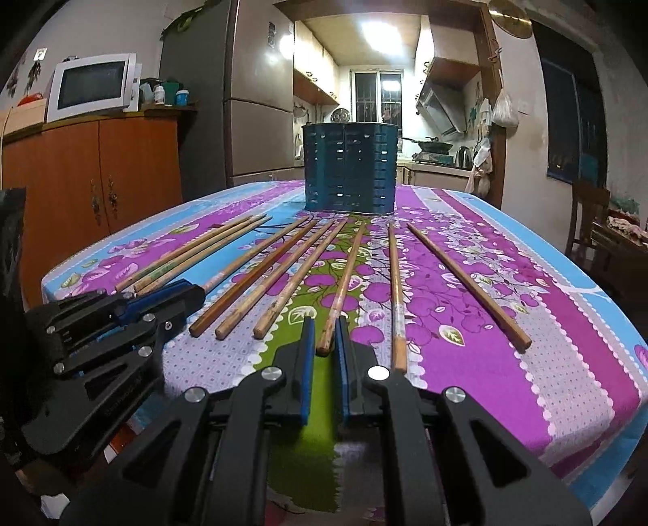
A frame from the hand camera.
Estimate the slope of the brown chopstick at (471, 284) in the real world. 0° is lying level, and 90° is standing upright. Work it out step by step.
Ends: lower (527, 349); upper (408, 224)
Axis, upper to lower (right, down, forward): x=0.02, y=0.42, z=-0.91
Up: x=-0.02, y=-0.90, z=-0.43
Result: 0°.
